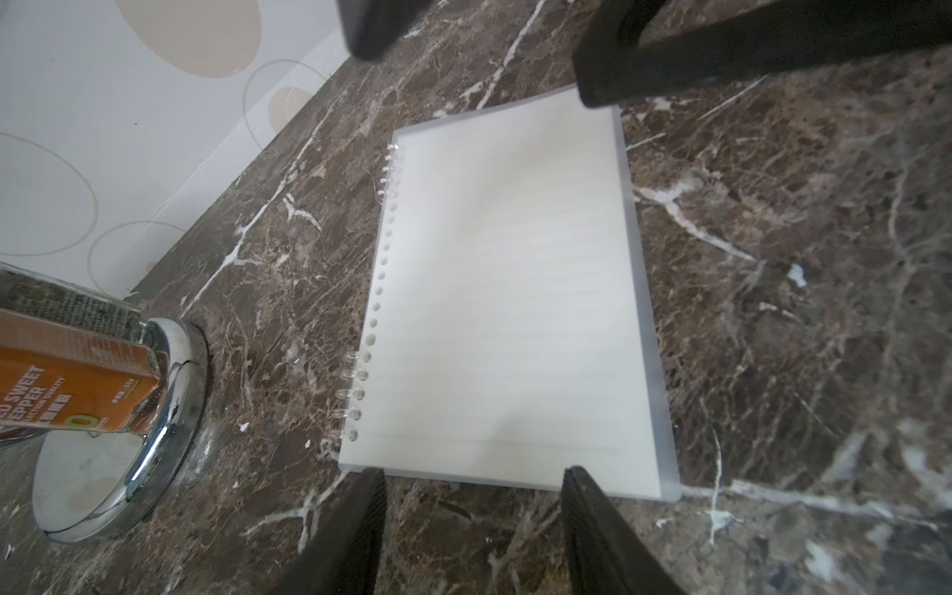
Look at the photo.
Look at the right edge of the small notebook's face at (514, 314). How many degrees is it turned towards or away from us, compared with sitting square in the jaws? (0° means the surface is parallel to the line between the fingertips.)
21° towards
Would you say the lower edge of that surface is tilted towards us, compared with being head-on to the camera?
yes
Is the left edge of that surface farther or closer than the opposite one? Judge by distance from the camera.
farther
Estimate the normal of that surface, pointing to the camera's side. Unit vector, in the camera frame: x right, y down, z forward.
[-0.36, -0.39, -0.85]
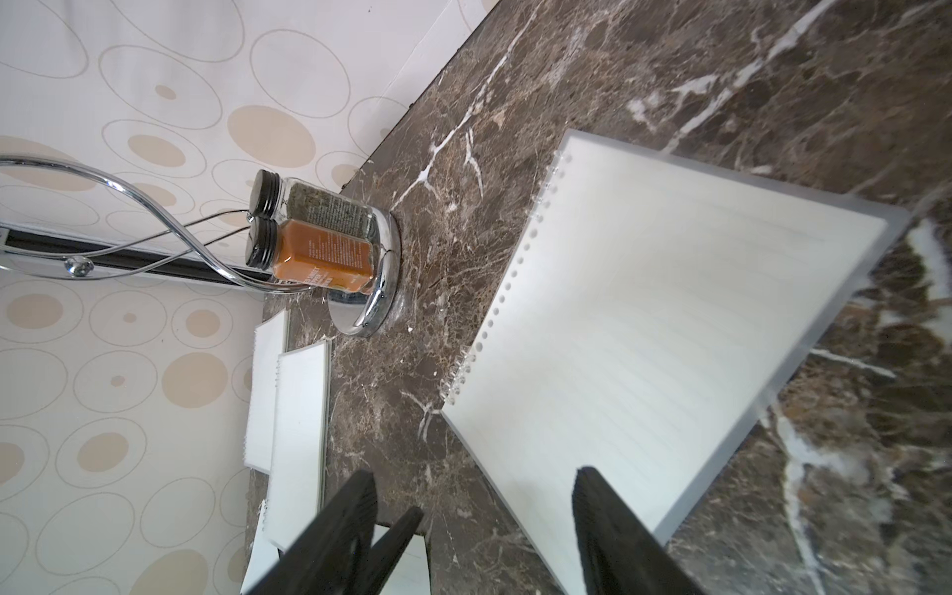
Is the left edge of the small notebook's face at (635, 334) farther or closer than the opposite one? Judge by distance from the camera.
farther
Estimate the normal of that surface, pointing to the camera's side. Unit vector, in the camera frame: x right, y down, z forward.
[-0.70, -0.14, -0.70]
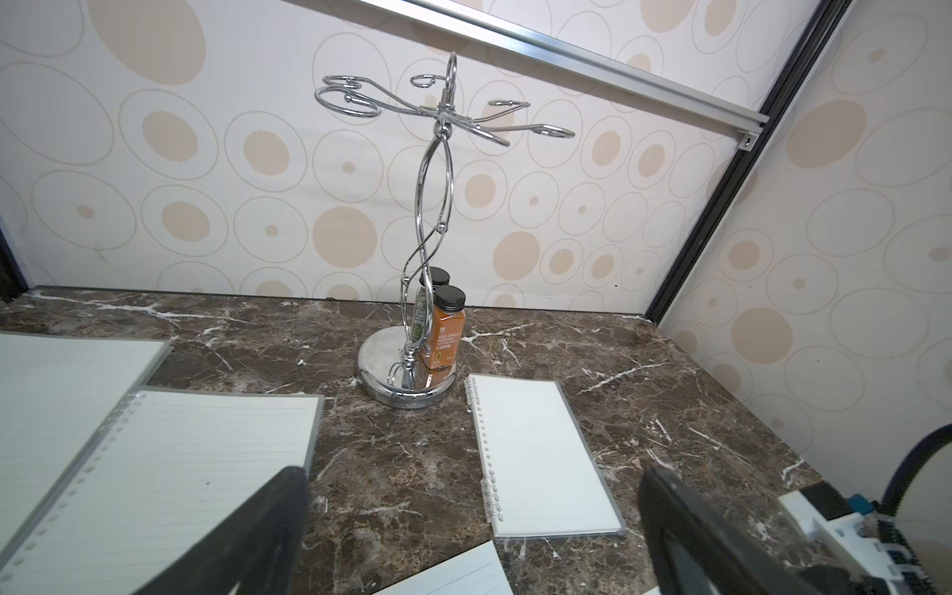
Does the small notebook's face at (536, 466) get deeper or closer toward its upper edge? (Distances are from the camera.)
deeper
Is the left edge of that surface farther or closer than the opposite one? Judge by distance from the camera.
closer
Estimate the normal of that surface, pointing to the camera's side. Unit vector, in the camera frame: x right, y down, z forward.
[0.25, -0.84, -0.49]
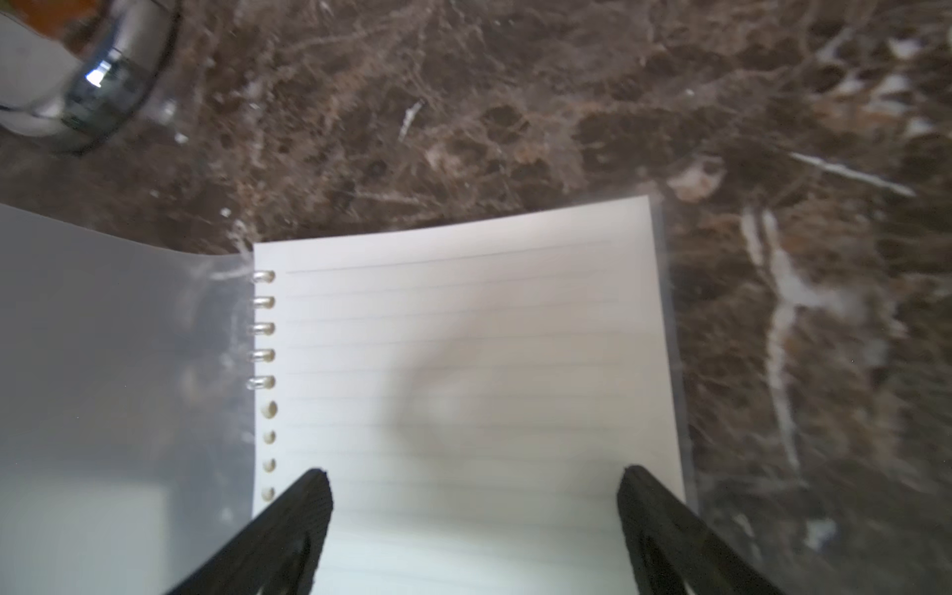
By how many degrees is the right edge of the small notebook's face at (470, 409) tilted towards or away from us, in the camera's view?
15° towards
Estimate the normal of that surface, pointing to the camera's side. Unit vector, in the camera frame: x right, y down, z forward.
[-0.25, -0.13, -0.96]
